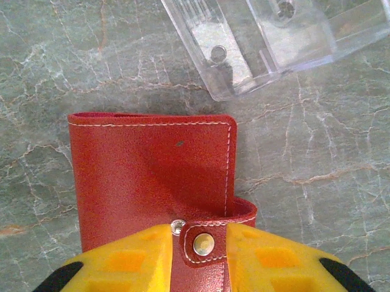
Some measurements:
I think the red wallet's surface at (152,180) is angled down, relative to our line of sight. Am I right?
Yes.

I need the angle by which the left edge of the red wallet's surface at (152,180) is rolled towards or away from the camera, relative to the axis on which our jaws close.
4° towards.

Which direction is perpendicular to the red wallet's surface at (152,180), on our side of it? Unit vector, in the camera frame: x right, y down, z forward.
(0.06, 0.26, -0.96)

